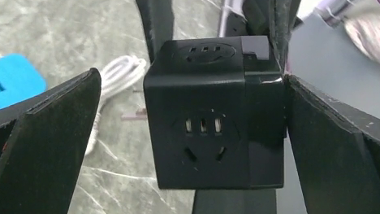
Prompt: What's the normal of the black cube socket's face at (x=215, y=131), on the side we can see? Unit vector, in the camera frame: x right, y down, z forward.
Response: [-0.05, 0.44, -0.89]

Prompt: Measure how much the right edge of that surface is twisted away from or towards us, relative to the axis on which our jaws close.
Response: 0 degrees.

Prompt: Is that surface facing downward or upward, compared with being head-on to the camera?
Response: Down.

